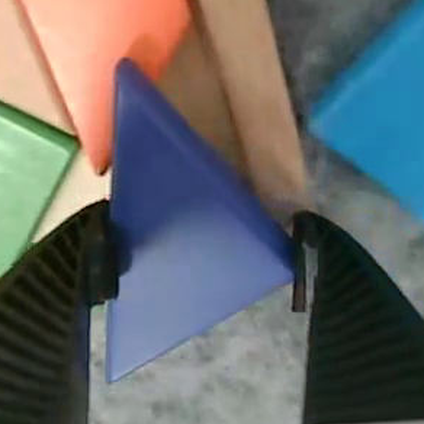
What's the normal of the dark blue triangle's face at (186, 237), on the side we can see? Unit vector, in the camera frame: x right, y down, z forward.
(-0.09, 0.54, -0.84)
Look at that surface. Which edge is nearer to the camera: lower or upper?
upper
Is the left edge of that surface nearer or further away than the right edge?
further away
